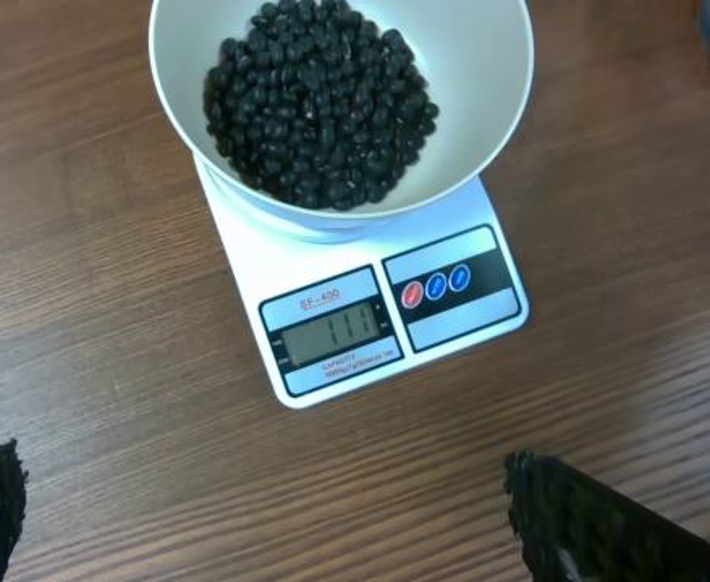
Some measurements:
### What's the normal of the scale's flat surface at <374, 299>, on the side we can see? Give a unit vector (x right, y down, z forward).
x=0.20, y=-0.07, z=-0.98

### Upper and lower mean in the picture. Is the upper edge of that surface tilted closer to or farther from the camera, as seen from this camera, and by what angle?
3° farther

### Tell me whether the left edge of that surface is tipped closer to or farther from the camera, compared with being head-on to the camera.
closer

